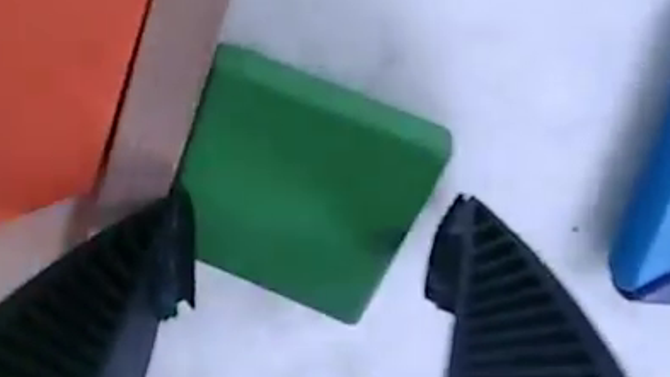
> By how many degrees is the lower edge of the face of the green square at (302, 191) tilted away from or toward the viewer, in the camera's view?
34° away
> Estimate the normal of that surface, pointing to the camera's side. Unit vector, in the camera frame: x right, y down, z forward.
x=0.03, y=0.55, z=-0.83
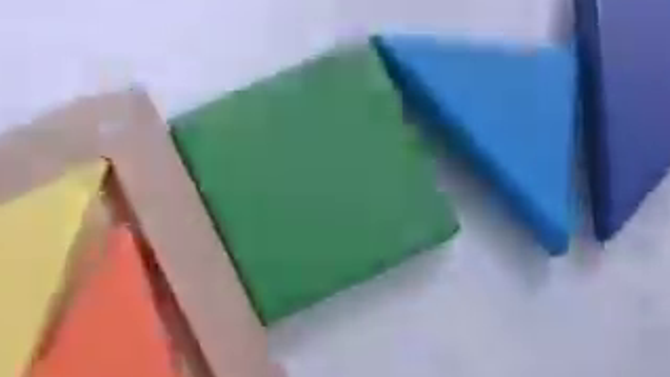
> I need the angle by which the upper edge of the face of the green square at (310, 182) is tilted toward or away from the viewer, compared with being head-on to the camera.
13° away
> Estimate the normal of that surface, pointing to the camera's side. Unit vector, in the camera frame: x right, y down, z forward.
x=0.08, y=-0.22, z=-0.97
